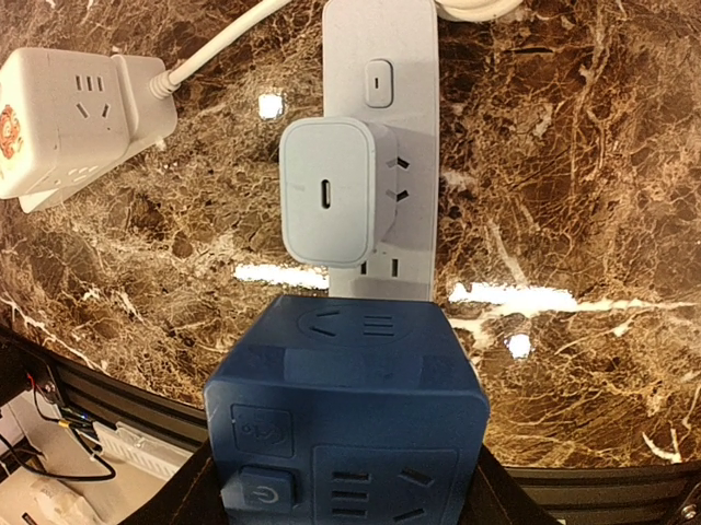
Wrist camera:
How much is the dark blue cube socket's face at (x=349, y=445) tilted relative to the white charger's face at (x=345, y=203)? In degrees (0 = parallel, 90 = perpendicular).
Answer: 15 degrees.
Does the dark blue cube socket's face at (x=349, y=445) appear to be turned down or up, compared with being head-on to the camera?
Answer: Down.
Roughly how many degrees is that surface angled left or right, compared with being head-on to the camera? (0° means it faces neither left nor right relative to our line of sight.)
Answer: Left by 4 degrees.
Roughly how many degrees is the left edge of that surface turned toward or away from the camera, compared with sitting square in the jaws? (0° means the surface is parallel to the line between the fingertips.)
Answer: Away by 4 degrees.
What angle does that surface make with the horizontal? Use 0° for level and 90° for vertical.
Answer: 15 degrees.
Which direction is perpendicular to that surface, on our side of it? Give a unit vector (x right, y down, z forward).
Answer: (-0.05, 0.18, -0.98)
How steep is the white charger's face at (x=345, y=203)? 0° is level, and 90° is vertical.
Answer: 0 degrees.
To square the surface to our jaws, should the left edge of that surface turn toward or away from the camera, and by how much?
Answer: Turn it toward the camera by 17 degrees.
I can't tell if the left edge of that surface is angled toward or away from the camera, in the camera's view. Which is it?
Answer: Away.
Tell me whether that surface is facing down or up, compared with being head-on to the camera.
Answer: Down.
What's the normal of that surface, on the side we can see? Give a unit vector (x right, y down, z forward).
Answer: (-0.26, 0.32, -0.91)
